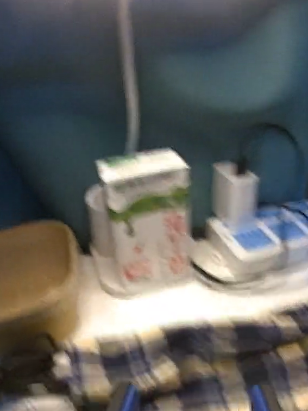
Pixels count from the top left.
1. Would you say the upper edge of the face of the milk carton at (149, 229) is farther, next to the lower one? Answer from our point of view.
Nope
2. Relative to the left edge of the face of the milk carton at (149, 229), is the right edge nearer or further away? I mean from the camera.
Further away
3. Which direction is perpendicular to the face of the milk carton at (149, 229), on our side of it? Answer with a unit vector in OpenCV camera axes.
(0.22, 0.42, -0.88)
